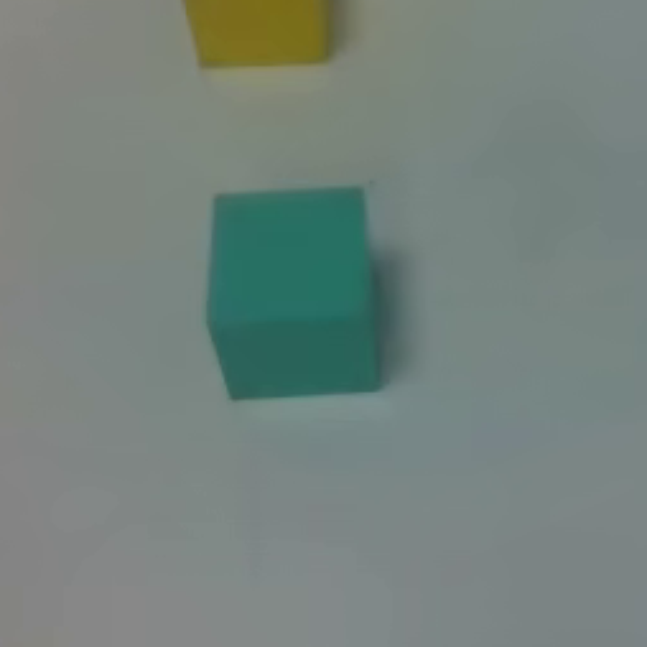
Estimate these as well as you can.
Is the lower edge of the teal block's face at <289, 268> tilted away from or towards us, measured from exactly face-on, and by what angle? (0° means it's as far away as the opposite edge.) Towards by 32°
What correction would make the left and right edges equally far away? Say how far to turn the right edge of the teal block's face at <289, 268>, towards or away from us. Turn it away from us by 8°
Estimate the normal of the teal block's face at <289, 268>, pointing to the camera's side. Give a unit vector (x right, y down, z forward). [-0.10, -0.50, -0.86]
